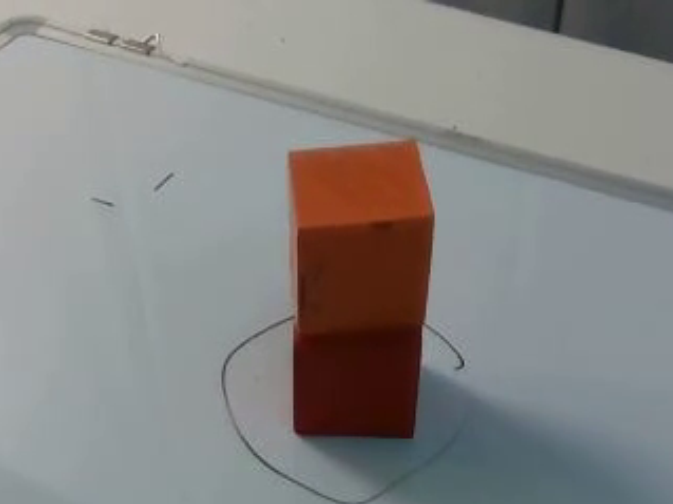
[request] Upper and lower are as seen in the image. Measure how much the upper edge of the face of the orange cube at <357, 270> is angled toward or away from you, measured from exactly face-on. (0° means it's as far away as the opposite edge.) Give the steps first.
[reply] Normal (right, down, forward): (0.07, 0.55, -0.83)
Result: Toward me by 35 degrees.
